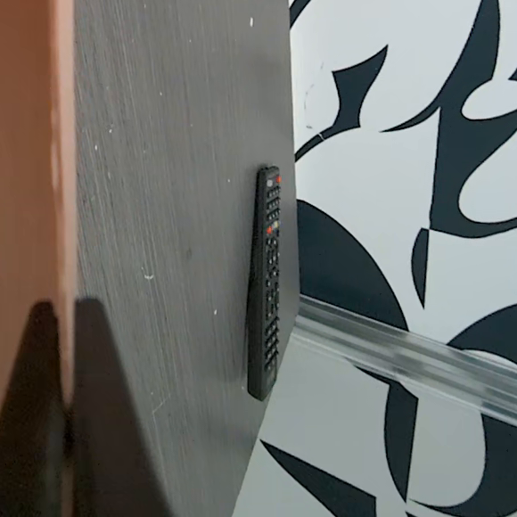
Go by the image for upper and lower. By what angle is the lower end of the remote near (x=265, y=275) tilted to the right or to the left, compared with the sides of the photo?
left by 2°
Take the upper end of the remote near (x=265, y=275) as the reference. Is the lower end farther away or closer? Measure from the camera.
farther away
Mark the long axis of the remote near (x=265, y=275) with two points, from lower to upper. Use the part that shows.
(x=261, y=399) and (x=268, y=165)
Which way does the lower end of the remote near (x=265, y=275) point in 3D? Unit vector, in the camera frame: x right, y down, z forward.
[-0.09, 0.96, 0.27]
